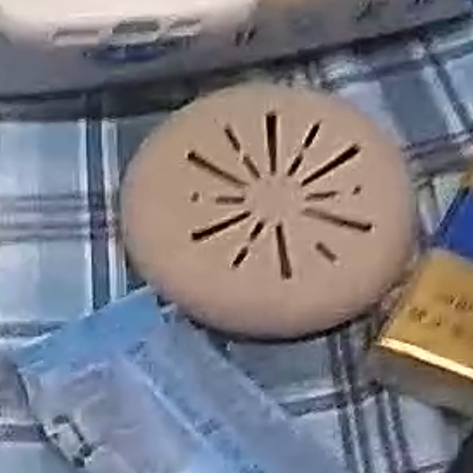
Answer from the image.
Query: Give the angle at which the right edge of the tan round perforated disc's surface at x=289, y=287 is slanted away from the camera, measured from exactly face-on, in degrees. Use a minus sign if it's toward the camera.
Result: 12
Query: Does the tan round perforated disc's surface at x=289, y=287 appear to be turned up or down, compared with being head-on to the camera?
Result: up
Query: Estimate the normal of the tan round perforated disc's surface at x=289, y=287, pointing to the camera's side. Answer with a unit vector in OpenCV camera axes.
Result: x=0.16, y=-0.39, z=-0.91
